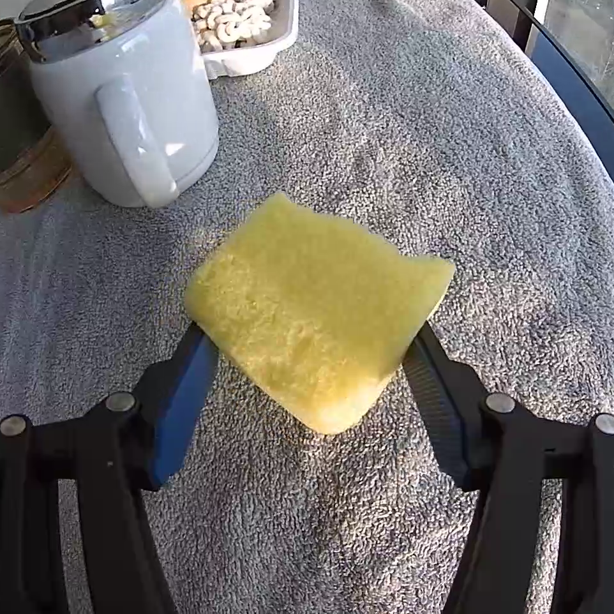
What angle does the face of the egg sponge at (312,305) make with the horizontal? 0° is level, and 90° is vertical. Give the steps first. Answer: Normal (right, down, forward): x=-0.12, y=-0.34, z=-0.93
Up: x=-0.08, y=-0.40, z=-0.91
Result: 4°
